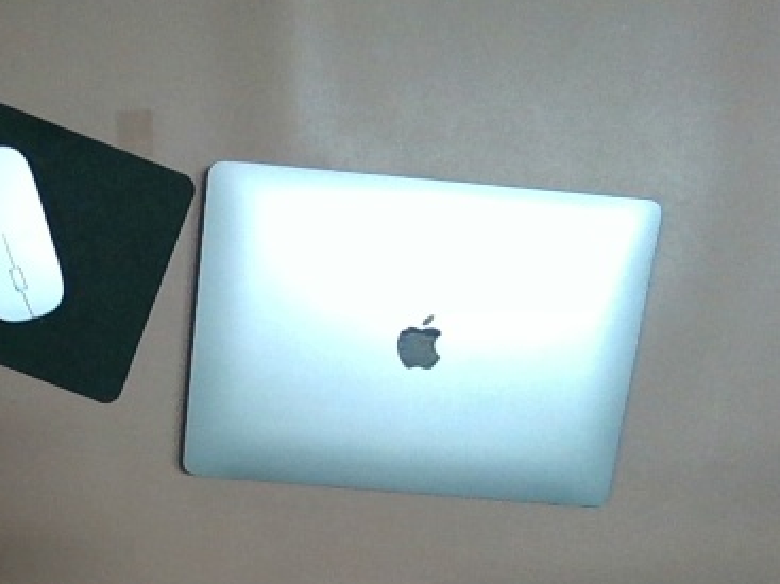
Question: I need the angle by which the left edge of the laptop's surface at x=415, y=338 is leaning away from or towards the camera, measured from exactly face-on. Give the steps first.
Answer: Normal (right, down, forward): (0.26, 0.01, -0.96)
Result: towards the camera by 17°

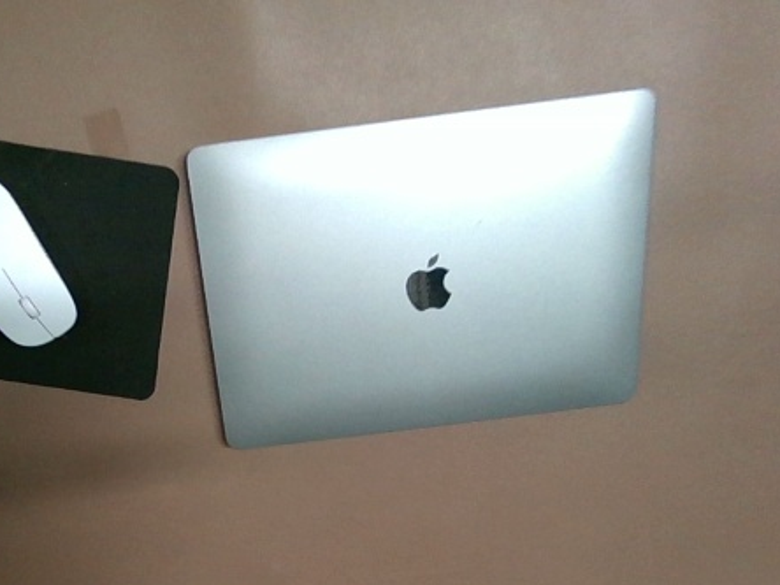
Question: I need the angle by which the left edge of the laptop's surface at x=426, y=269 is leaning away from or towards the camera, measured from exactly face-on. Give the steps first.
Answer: Normal (right, down, forward): (0.23, 0.15, -0.96)
Result: towards the camera by 16°

